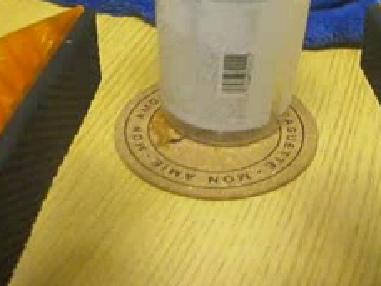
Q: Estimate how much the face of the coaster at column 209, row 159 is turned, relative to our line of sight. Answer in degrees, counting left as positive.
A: 0
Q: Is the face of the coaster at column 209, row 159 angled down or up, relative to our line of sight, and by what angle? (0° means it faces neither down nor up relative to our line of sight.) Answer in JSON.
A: {"direction": "up", "degrees": 30}
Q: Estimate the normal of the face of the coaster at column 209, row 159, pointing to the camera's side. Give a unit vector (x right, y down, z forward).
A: x=-0.02, y=-0.53, z=-0.85
